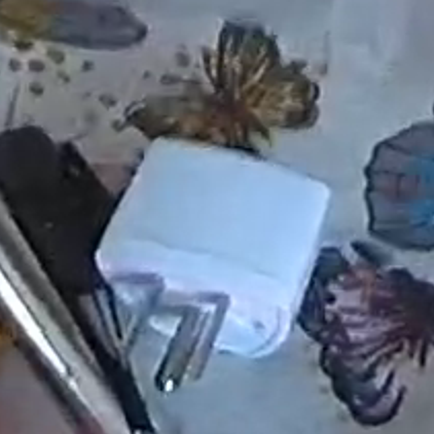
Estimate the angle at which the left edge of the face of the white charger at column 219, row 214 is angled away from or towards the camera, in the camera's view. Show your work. Normal (right, down, forward): (0.03, -0.54, -0.84)
Result: Towards the camera by 2°.
